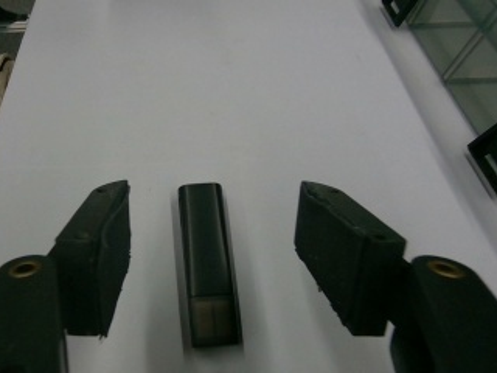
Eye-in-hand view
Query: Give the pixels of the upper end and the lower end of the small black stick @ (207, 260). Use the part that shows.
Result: (199, 183) and (215, 346)
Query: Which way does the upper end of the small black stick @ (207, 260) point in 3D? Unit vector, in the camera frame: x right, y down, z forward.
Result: [-0.15, -0.87, 0.47]
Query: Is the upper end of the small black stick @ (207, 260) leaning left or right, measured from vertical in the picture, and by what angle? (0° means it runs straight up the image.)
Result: left by 5°
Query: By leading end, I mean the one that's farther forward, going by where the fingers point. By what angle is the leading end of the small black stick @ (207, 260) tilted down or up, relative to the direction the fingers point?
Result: up by 42°
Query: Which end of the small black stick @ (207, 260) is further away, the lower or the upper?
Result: the upper end
